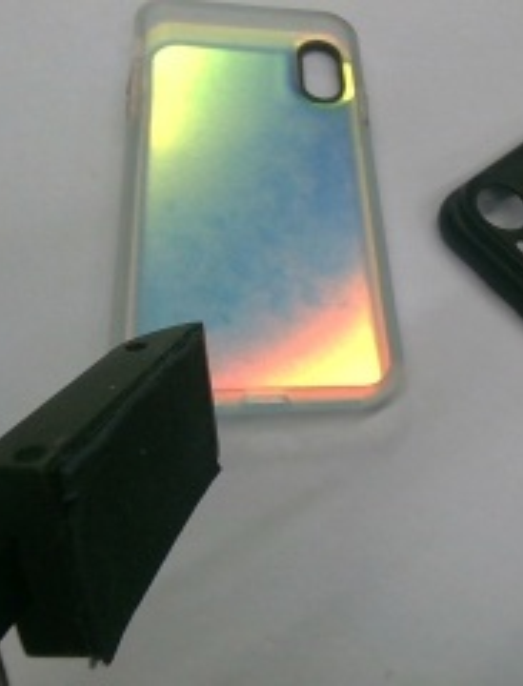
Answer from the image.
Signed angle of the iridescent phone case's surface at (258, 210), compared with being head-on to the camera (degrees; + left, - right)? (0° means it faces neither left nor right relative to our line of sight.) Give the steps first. Normal (right, down, forward): x=0.00, y=-0.44, z=-0.90
Result: -1
